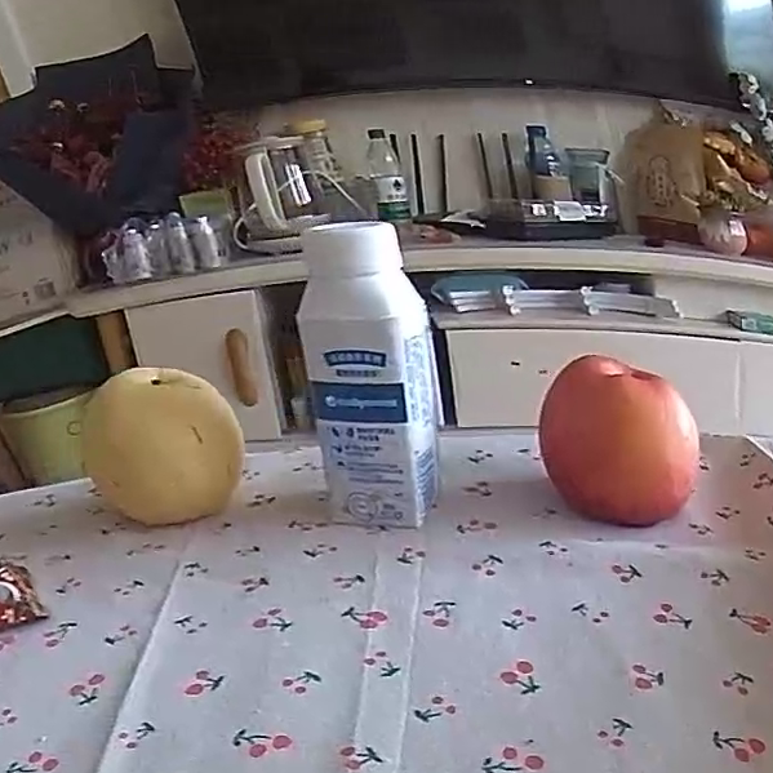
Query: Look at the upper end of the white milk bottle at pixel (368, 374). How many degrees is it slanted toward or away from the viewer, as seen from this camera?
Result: 10° toward
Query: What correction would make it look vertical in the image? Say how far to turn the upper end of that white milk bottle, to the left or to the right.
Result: Turn it 10° right
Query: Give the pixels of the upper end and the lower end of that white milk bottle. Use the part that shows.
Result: (337, 221) and (390, 529)
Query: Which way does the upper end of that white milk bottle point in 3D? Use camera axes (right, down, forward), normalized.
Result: x=-0.11, y=-0.98, z=-0.18
